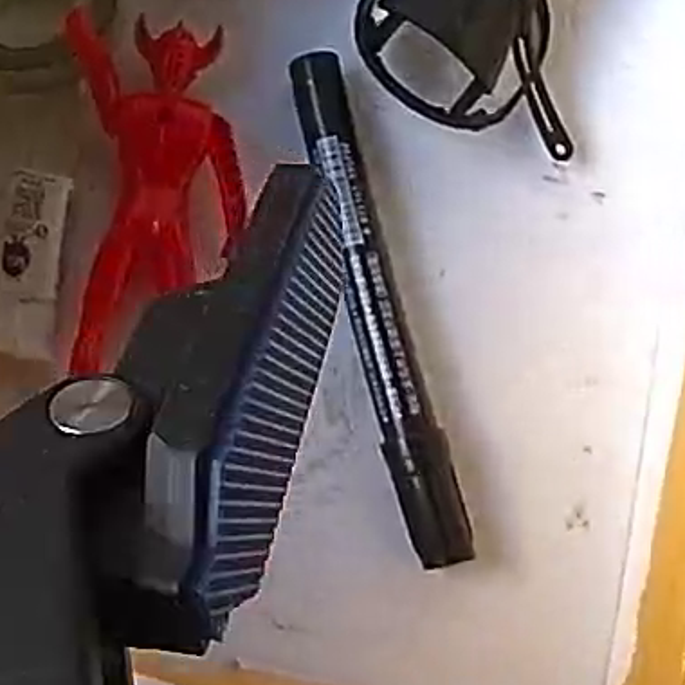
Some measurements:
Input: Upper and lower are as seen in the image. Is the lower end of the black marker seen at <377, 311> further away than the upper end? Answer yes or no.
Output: No
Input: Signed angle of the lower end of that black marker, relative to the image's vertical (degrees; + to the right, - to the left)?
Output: 15
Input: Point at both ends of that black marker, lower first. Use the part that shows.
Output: <450, 566> and <314, 51>
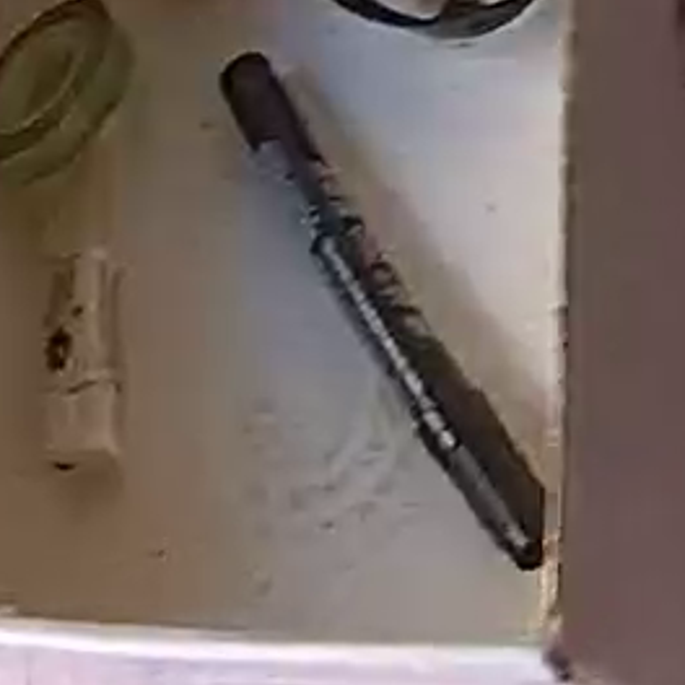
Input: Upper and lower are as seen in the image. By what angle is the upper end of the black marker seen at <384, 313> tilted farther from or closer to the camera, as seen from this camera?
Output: 33° farther
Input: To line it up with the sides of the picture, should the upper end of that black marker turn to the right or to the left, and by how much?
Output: Turn it 32° right
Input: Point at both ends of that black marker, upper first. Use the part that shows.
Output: <237, 56> and <549, 559>
